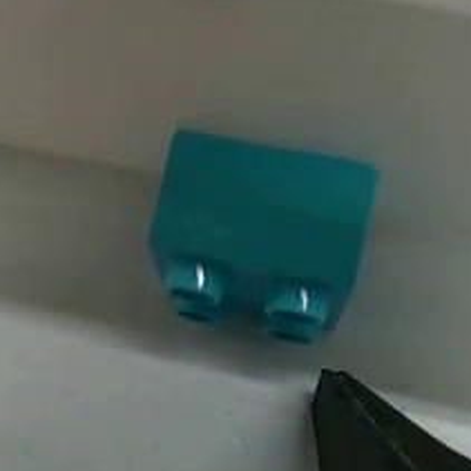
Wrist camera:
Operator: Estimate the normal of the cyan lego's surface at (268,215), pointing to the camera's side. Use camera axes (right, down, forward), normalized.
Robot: (-0.06, -0.30, -0.95)
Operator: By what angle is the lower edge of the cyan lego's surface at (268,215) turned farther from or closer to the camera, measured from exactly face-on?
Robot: Closer by 19 degrees
